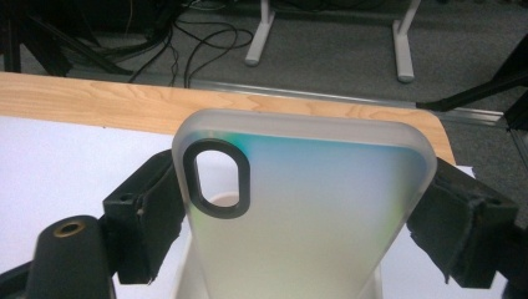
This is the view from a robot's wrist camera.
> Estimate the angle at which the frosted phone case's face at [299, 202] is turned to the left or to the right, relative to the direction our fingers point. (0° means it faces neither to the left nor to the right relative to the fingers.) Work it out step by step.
Normal (right, down, forward): x=-0.06, y=0.55, z=-0.84
Fingers: x=-0.01, y=-0.31, z=0.95
Result: left by 4 deg
